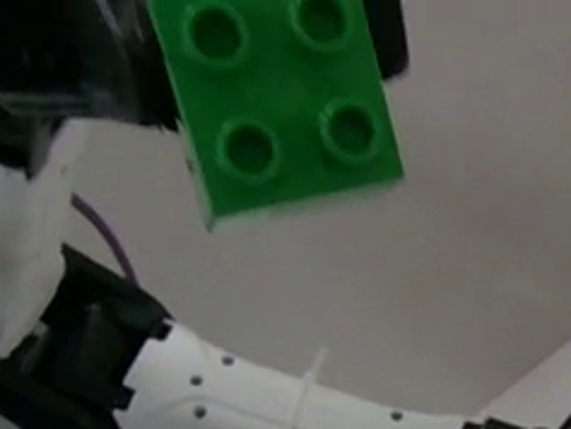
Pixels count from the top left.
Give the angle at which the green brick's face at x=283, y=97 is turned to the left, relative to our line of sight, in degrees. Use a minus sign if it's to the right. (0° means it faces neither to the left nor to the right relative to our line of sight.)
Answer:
-4
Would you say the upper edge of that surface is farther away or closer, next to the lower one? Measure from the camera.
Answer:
farther away
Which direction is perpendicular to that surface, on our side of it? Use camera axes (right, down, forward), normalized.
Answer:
[0.06, -0.15, -0.99]
